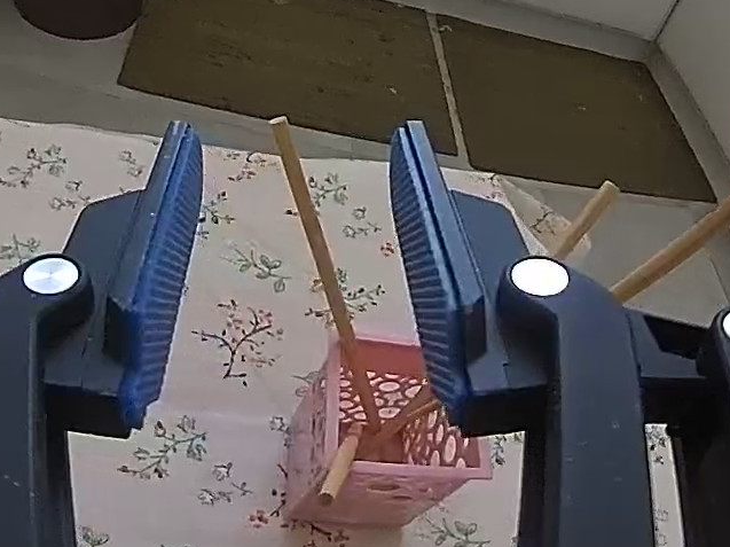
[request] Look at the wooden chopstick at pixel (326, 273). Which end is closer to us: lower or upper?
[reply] Upper
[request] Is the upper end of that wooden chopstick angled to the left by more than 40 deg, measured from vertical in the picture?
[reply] No
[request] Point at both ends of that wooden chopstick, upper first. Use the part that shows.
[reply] (279, 117) and (375, 427)
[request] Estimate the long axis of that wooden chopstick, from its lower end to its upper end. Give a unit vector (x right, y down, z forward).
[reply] x=-0.24, y=-0.84, z=-0.48
